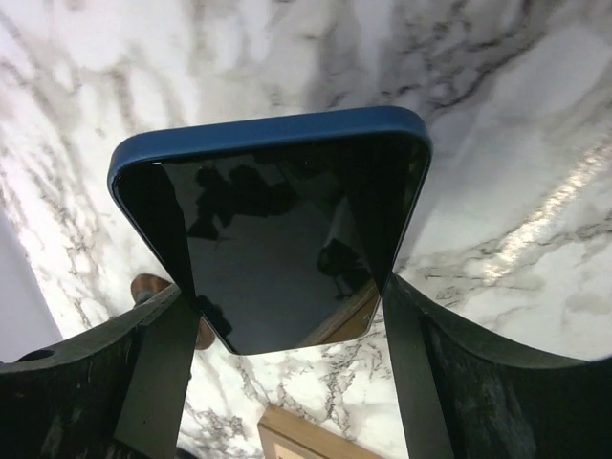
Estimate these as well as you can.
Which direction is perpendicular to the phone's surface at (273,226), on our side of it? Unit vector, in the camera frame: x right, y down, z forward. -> x=0.11, y=0.83, z=-0.54
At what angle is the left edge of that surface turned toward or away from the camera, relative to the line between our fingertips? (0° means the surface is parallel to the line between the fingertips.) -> toward the camera by 6 degrees
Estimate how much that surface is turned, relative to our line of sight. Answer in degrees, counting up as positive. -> -56
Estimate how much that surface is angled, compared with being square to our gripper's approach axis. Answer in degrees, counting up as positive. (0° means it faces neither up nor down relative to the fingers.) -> -7
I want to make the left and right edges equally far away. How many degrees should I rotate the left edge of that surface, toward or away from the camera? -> turn it away from the camera by 7 degrees
